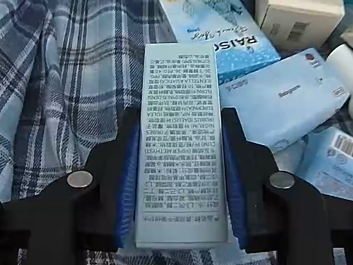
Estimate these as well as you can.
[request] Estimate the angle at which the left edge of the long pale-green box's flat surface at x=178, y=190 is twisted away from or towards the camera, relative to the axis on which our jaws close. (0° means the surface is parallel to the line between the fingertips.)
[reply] away by 1 degree
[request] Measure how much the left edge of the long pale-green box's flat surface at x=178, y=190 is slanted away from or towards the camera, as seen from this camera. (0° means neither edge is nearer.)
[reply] 0 degrees
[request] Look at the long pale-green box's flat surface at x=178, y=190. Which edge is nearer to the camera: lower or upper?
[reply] lower
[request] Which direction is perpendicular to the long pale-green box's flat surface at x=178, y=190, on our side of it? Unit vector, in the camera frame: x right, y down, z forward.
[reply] [-0.01, -0.32, -0.95]
